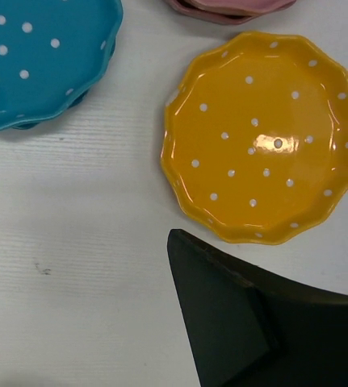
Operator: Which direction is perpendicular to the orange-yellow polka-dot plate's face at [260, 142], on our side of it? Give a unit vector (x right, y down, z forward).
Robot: (0.32, 0.09, -0.94)
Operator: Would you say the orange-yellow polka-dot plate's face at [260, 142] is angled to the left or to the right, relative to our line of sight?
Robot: Right.
